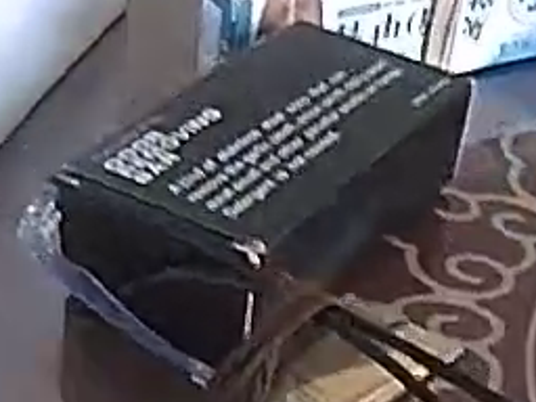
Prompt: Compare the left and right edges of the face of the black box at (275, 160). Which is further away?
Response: Right.

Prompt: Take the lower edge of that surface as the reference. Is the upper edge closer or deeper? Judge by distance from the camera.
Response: Deeper.

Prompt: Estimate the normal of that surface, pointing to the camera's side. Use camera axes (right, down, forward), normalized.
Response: (0.07, -0.83, -0.55)

